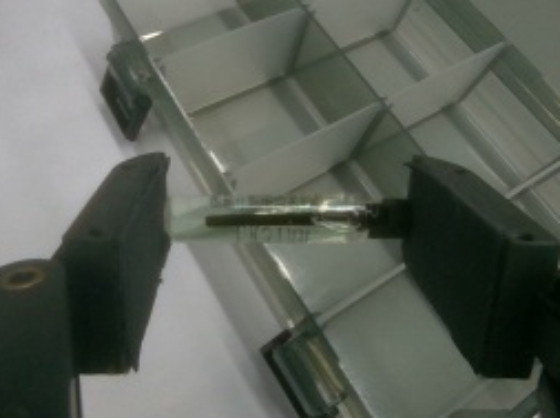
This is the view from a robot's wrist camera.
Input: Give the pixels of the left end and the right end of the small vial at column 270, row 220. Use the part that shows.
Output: column 167, row 221 and column 375, row 218
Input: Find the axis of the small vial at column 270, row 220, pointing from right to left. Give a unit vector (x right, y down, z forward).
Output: [-1.00, 0.02, -0.03]
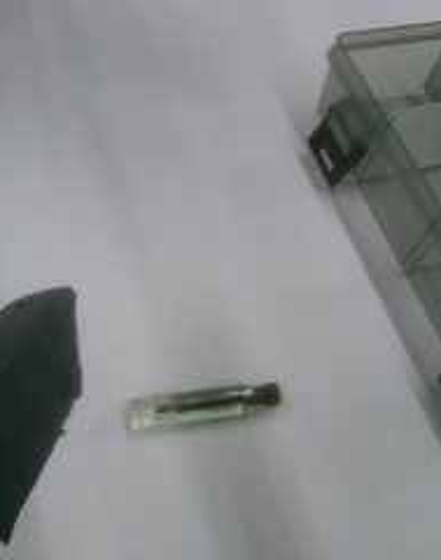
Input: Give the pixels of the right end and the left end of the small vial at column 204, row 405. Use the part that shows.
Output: column 280, row 394 and column 126, row 416
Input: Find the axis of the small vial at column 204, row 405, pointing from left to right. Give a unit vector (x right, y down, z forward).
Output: [0.99, -0.12, 0.08]
